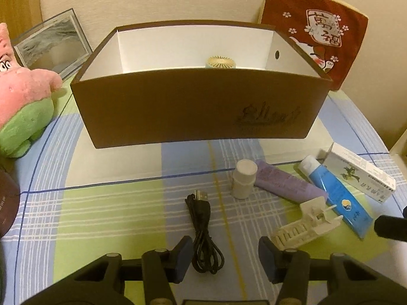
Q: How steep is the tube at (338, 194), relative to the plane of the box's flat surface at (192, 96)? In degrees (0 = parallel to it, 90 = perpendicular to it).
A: 54 deg
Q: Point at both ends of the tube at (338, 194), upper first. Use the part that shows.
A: (304, 158) and (369, 232)
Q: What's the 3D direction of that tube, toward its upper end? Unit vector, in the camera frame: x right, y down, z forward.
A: x=-0.64, y=-0.68, z=0.35
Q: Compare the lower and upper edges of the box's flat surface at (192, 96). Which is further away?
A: lower
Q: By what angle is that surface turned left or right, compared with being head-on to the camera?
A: 4 deg right
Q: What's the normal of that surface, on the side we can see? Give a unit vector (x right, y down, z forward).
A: x=0.10, y=0.76, z=-0.64
